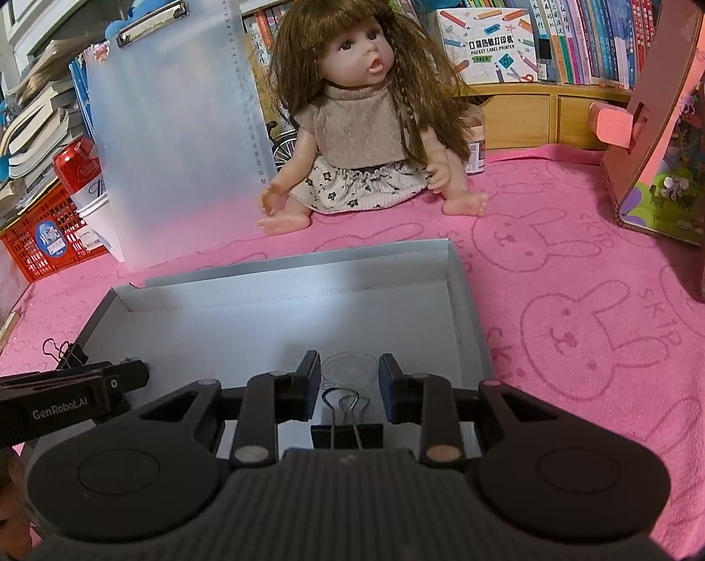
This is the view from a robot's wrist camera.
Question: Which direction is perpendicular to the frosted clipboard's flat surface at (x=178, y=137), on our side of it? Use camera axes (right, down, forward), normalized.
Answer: (0.05, 0.28, -0.96)

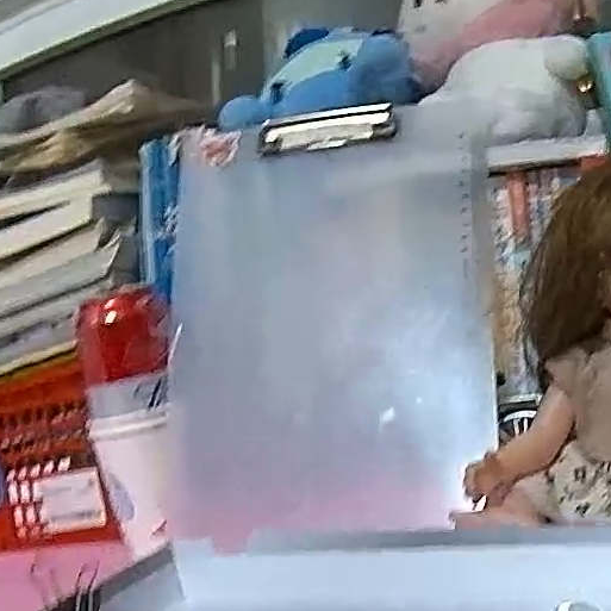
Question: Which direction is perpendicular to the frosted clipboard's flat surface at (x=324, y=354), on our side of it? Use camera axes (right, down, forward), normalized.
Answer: (-0.27, -0.37, -0.89)

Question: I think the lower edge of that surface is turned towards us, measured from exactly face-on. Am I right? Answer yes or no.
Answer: Yes.

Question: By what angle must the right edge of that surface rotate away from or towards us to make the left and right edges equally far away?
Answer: Turn it away from us by 16 degrees.

